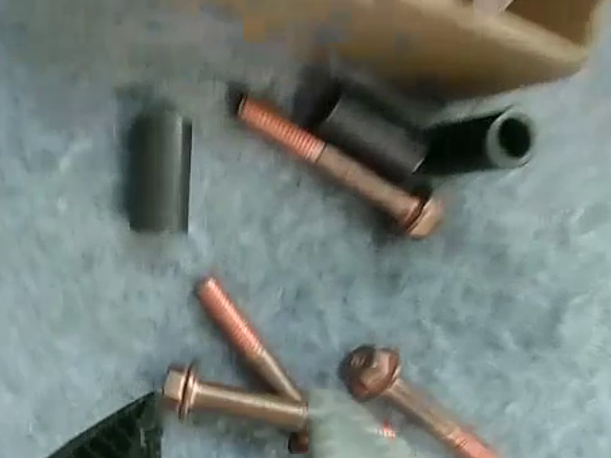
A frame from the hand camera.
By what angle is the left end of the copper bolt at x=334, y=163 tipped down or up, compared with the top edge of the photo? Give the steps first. Ends: left x=235, y=100; right x=435, y=227
Result: 32° up
